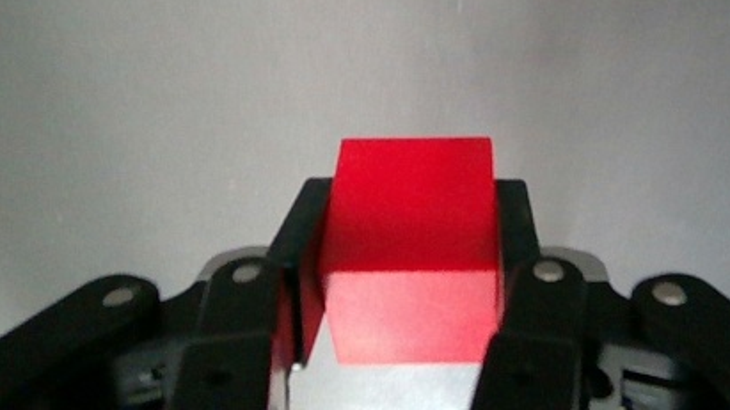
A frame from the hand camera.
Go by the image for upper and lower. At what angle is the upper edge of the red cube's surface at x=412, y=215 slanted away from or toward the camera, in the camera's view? away by 39 degrees
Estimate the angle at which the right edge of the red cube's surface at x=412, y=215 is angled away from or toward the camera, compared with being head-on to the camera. toward by 7 degrees
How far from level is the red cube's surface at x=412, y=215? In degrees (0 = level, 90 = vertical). 88 degrees
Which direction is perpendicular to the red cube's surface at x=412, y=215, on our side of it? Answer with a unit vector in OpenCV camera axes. [-0.14, -0.64, -0.76]
